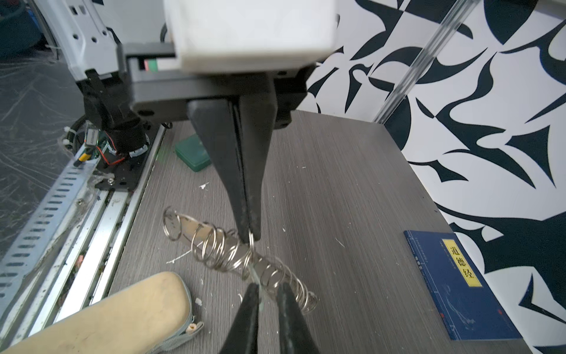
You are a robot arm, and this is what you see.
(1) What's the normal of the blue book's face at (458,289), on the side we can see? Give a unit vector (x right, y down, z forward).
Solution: (0.22, -0.65, -0.73)
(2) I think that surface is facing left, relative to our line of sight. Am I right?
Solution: No.
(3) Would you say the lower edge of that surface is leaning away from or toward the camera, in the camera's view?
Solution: Toward the camera.
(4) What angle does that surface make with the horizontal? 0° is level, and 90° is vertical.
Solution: 4°.
